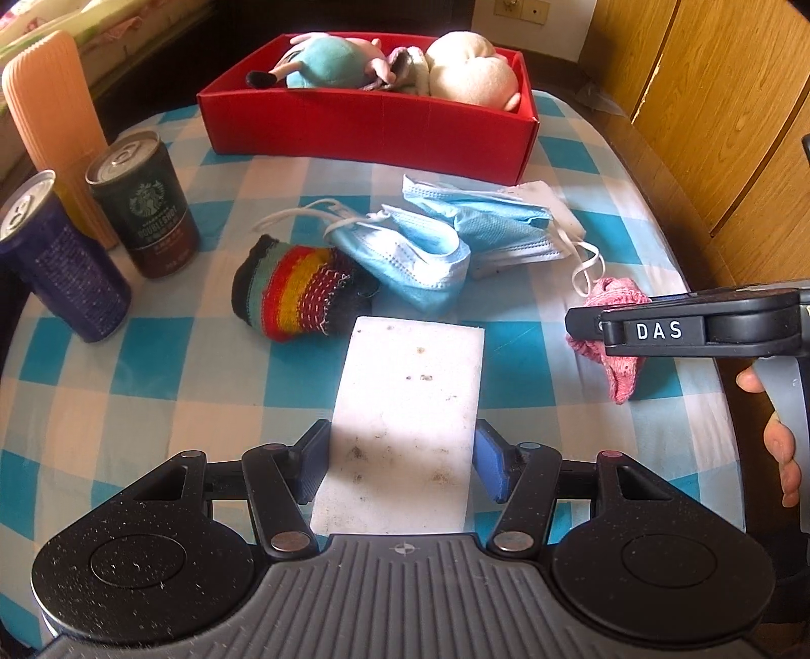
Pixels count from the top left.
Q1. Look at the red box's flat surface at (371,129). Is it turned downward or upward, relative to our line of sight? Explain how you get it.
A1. Normal (right, down, forward): [-0.18, 0.86, -0.47]
Result: Downward.

